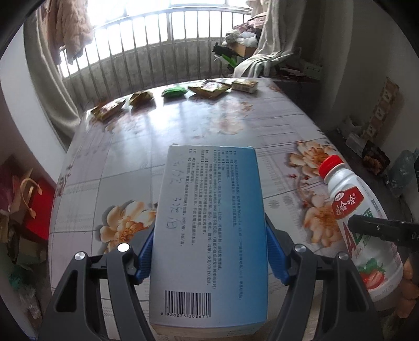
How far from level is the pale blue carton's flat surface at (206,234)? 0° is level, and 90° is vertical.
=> 6°.
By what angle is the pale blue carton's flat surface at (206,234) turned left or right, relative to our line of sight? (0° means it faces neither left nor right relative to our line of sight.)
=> Right by 1°.
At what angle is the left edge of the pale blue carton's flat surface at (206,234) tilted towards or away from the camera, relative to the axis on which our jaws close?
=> Towards by 1°.
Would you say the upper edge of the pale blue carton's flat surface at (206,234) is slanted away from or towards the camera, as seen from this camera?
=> Away.
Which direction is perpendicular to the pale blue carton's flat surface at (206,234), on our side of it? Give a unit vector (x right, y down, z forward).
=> (0.04, -0.57, -0.82)
